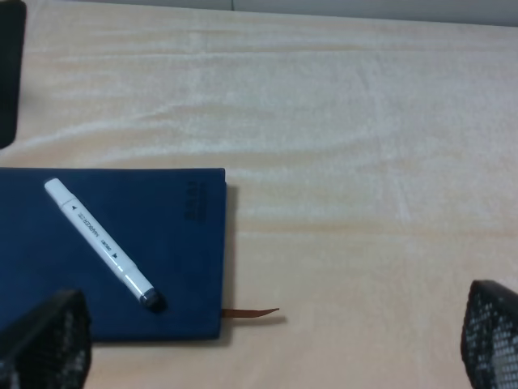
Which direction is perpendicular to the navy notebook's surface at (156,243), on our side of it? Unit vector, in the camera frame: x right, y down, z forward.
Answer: (0.00, -0.59, -0.81)
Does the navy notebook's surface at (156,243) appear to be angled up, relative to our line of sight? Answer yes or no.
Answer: Yes.
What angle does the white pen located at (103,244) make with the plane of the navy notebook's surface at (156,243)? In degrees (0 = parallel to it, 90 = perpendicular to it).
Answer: 1 degree.
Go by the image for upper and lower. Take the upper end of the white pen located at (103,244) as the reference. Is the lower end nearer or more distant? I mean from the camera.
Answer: Nearer.
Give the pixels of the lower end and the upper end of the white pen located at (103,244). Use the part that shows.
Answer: (156,305) and (48,181)
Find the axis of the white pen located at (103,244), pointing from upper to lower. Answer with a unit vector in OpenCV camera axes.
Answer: (0.68, 0.58, -0.44)
